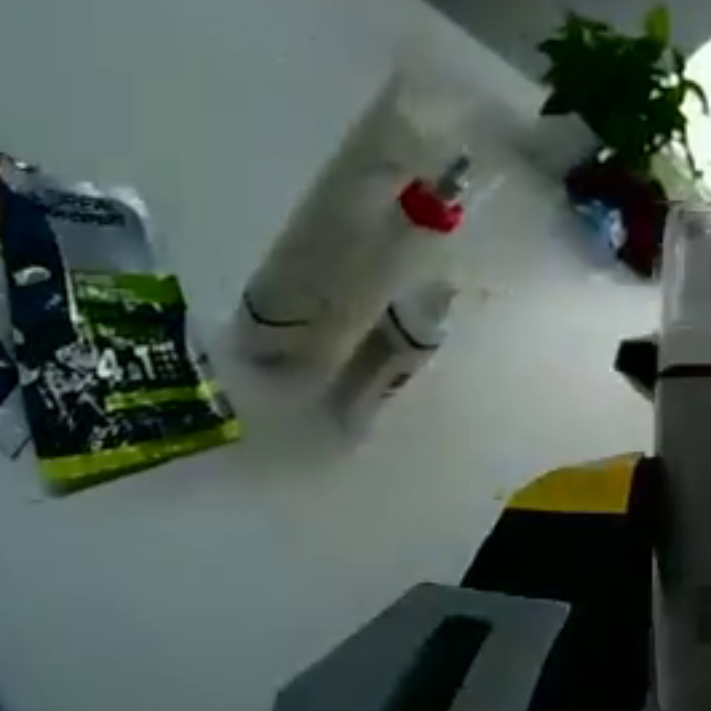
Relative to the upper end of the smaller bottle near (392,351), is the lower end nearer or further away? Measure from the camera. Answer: Further away
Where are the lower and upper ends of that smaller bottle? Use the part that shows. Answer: (334,418) and (453,284)
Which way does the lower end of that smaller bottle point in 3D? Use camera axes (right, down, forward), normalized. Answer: [-0.54, 0.60, 0.59]
